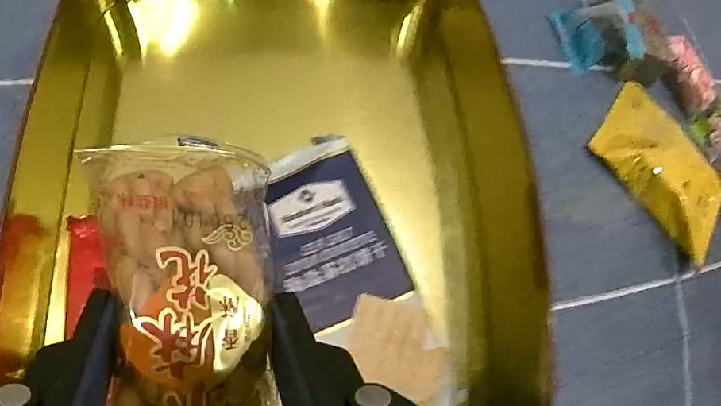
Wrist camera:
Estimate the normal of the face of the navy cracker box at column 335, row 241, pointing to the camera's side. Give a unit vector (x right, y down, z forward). x=0.24, y=-0.36, z=-0.90
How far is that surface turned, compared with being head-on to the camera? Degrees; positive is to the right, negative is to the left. 12
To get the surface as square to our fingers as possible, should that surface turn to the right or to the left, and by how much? Turn it right by 7°.
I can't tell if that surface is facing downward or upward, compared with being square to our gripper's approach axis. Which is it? Up.
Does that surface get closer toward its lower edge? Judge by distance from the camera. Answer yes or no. Yes.
